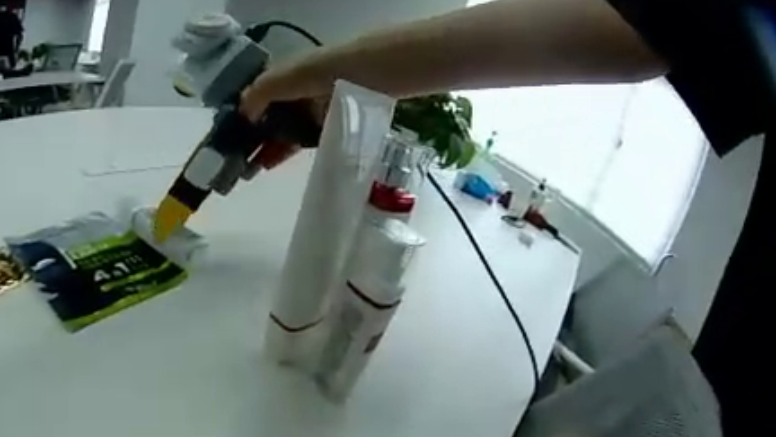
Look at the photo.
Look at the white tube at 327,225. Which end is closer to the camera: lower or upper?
Upper
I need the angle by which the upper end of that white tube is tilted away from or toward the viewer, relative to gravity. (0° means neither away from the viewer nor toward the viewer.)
1 deg away
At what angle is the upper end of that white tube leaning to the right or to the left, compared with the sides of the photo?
17 deg right
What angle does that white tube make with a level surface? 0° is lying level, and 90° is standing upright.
88 deg
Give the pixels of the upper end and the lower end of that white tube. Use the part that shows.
367,88 and 282,362
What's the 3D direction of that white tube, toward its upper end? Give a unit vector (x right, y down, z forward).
x=0.35, y=-0.90, z=-0.27
